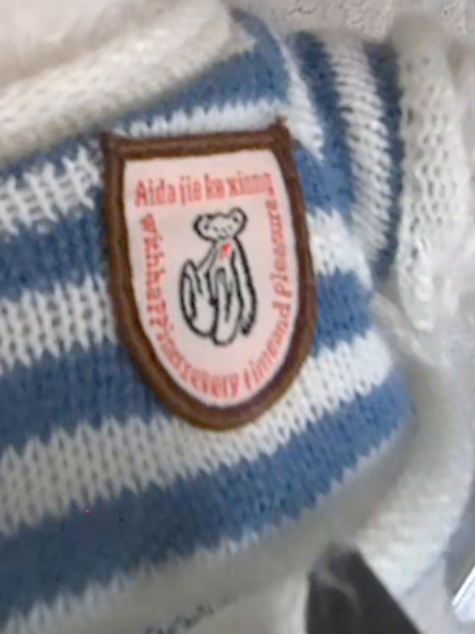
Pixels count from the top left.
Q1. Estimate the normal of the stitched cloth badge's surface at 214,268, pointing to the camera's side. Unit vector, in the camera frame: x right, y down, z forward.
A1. (0.50, -0.04, -0.87)

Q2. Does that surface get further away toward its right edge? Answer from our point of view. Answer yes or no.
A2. yes

